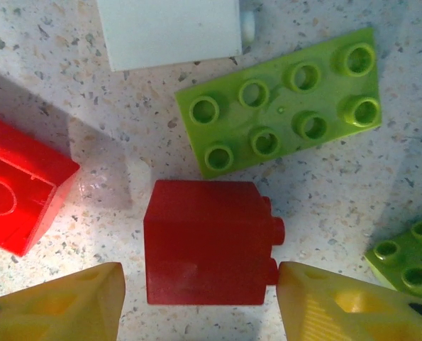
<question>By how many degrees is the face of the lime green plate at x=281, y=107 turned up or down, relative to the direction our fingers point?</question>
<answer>9° up</answer>
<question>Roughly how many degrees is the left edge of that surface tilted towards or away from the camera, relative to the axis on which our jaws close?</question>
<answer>0°</answer>
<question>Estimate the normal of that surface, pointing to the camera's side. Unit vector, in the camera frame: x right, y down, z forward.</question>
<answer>x=0.05, y=0.28, z=-0.96</answer>
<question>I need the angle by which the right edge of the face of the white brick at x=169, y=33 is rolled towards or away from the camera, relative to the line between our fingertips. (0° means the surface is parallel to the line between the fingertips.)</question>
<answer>1° away from the camera</answer>
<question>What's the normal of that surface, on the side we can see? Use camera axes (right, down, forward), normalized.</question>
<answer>x=0.06, y=0.33, z=-0.94</answer>
